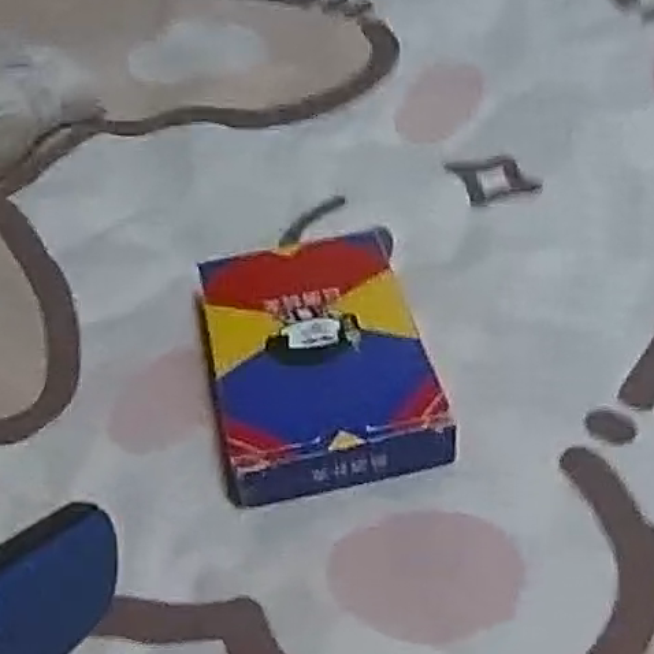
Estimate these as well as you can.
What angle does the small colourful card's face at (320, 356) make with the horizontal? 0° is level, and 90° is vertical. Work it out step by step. Normal (right, down, forward): x=-0.10, y=-0.74, z=-0.66
Up: x=-0.10, y=-0.70, z=-0.71
Result: 4 deg
